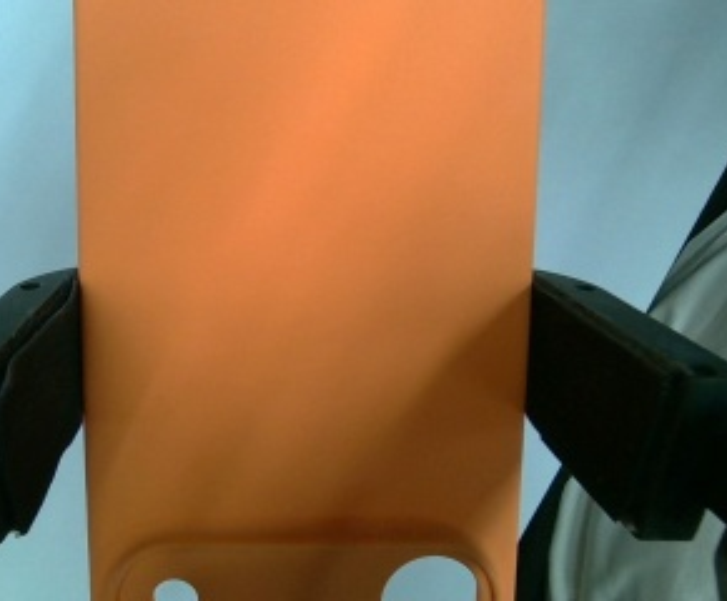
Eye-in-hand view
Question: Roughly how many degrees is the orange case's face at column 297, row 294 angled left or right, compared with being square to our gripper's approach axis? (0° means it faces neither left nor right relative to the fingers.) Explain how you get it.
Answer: Normal (right, down, forward): (0.20, 0.09, -0.98)
Fingers: (-0.17, -0.30, 0.94)
Result: Right by 1°

